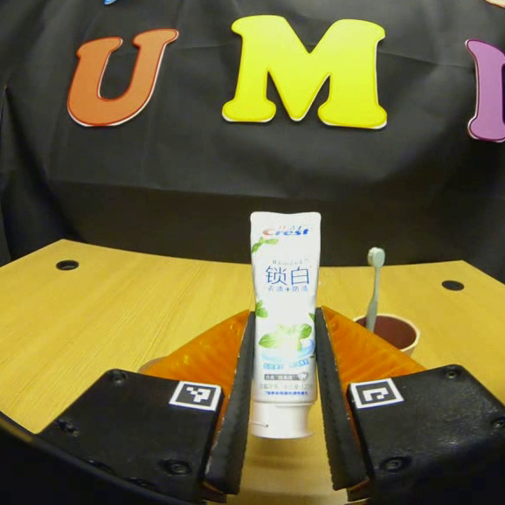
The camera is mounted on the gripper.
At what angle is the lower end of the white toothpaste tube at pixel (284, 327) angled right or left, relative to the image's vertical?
0 degrees
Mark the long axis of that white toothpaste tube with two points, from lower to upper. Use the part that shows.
(284, 438) and (284, 212)
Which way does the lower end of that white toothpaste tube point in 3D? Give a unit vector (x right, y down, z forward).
[-0.04, 0.97, -0.22]
